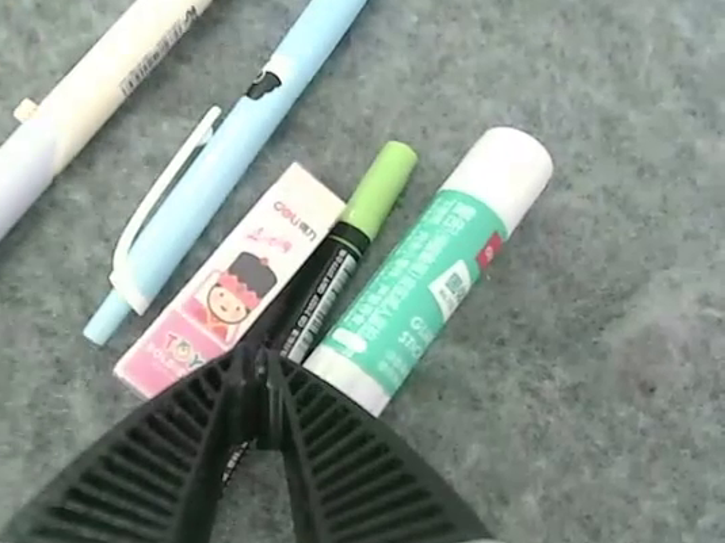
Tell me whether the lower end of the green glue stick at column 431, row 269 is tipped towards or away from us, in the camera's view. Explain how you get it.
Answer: Ends: lower column 341, row 394; upper column 529, row 135
Axis, upper to lower (right, down, forward): [-0.57, 0.75, -0.35]
Result: towards
